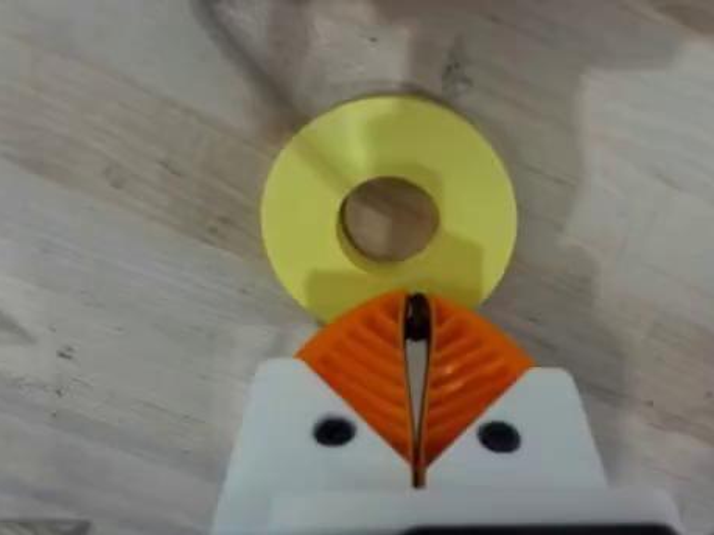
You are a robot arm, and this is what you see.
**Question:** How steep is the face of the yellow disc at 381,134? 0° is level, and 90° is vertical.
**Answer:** 1°

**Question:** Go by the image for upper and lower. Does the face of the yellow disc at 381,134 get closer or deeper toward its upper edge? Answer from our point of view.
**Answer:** closer

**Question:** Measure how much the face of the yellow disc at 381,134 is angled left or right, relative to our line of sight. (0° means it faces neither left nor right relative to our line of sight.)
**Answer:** 2° left

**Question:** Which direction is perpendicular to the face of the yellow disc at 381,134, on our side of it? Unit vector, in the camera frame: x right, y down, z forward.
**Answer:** (-0.08, 0.39, -0.92)

